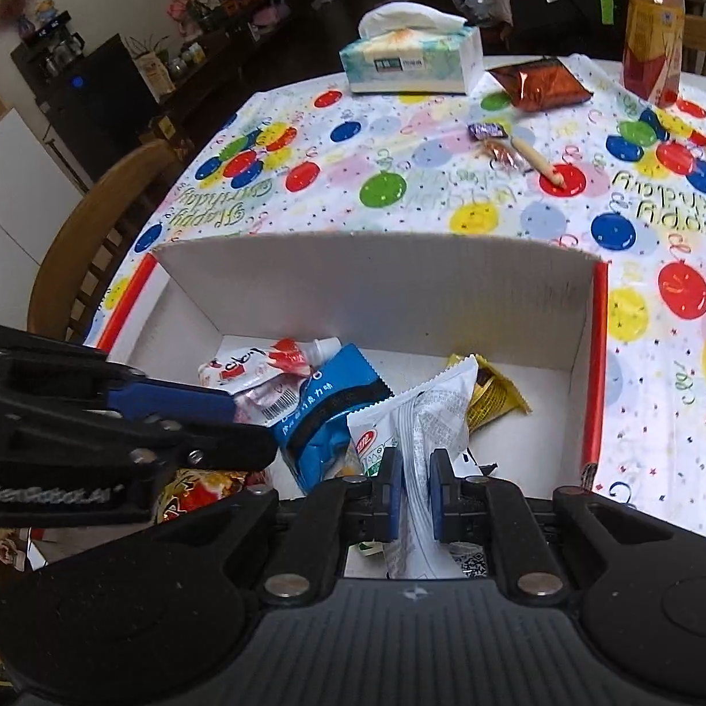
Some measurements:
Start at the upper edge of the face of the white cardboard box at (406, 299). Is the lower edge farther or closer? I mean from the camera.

farther

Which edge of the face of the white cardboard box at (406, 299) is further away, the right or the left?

the left edge

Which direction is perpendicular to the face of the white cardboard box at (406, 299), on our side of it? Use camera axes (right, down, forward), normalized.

(-0.30, 0.83, -0.47)

